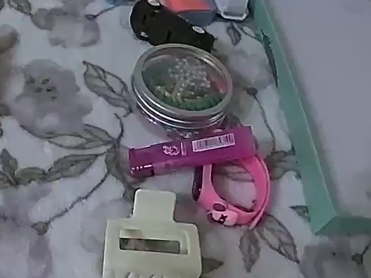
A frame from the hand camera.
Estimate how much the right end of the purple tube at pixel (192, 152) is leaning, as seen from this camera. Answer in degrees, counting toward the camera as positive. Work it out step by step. Ends: right (255, 140); left (128, 165)
Axis, left to right (right, down, forward): (0.98, -0.20, -0.07)
Result: 4
